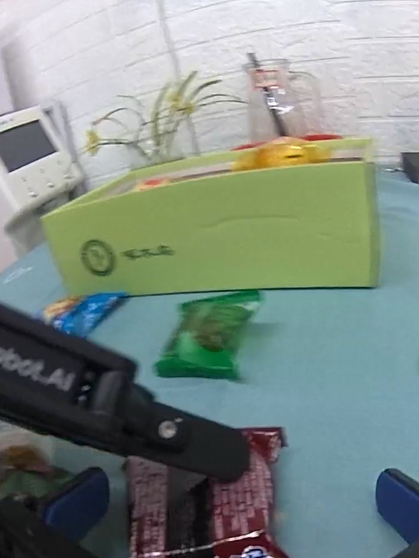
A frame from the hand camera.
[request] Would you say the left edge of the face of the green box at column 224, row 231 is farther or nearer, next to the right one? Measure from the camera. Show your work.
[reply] Normal (right, down, forward): [-0.37, 0.45, -0.82]
Result: farther
